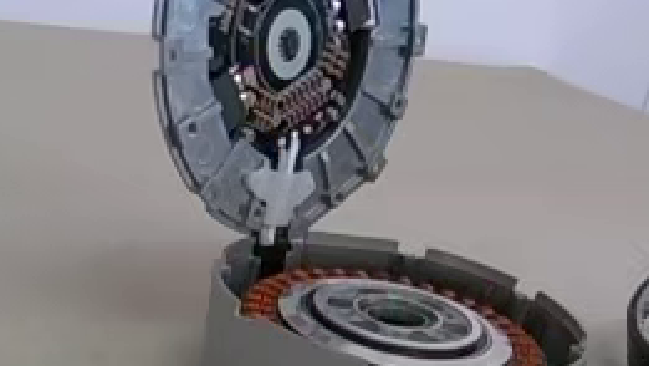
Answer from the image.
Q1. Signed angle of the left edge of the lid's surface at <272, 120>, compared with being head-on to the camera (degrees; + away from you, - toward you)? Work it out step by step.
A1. Normal (right, down, forward): [0.61, 0.00, -0.79]
Result: -35

